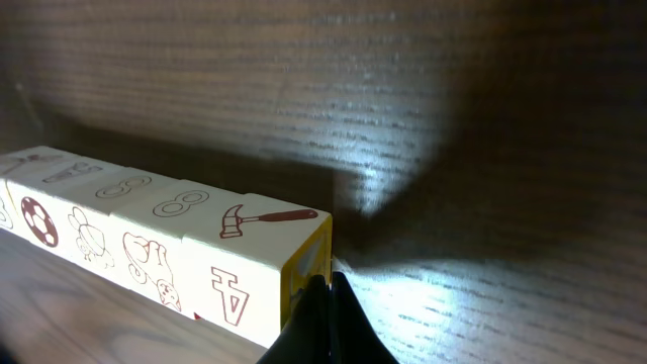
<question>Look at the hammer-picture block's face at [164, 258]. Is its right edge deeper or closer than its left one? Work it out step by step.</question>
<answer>Normal (right, down, forward): x=-0.41, y=0.33, z=-0.85
Result: closer</answer>
